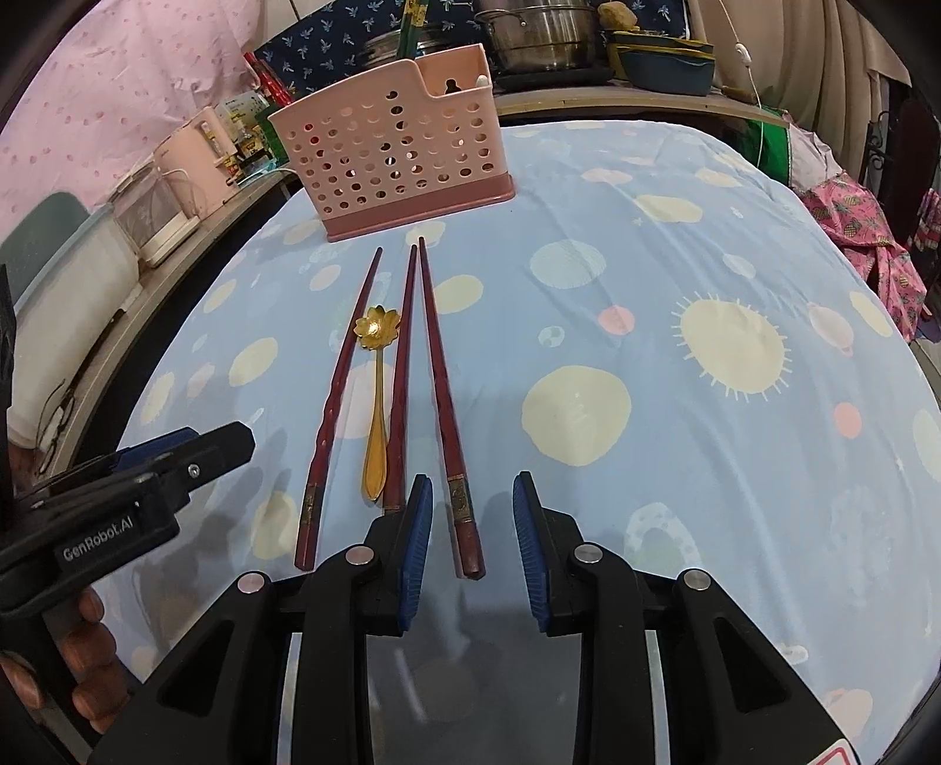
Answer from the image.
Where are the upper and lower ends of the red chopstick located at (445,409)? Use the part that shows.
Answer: (420,237) and (474,580)
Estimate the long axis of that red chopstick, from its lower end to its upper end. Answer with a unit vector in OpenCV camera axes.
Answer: x=-0.17, y=-0.75, z=0.64
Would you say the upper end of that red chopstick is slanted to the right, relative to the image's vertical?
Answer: no
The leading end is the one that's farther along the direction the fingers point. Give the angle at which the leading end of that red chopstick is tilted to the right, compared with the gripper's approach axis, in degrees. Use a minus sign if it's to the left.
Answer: -12
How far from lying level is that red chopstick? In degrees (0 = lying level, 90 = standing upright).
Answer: 0°
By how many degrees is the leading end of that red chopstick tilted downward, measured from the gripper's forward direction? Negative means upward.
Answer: -37
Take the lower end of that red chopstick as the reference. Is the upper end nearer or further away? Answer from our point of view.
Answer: further away
